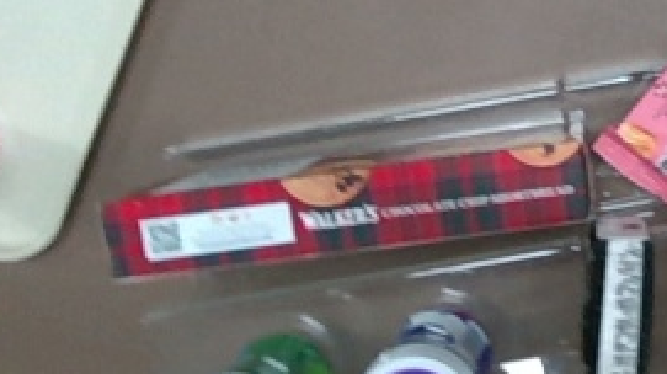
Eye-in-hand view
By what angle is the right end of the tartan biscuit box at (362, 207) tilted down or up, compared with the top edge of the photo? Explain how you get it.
Ends: right (589, 181); left (104, 235)
Result: up by 6 degrees
